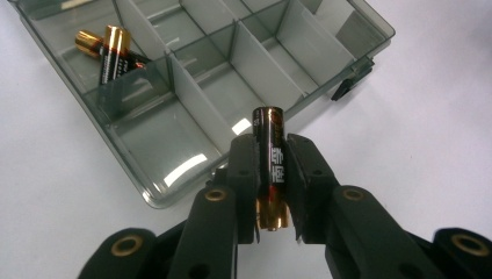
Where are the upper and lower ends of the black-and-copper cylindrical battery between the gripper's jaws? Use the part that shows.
column 269, row 107 and column 273, row 230
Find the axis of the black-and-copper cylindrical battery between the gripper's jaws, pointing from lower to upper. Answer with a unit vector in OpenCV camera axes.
(0.00, -0.94, 0.34)
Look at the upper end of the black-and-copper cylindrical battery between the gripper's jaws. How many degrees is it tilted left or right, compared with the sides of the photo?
2° left
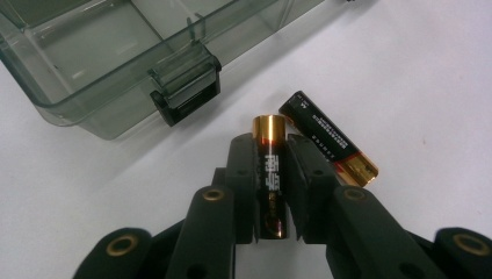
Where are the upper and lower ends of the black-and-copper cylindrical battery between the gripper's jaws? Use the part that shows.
column 268, row 115 and column 274, row 238
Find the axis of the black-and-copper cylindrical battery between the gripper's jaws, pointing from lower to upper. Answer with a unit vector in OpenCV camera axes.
(-0.03, -0.99, 0.15)
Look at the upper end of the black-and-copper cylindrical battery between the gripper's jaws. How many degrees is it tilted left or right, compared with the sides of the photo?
3° left
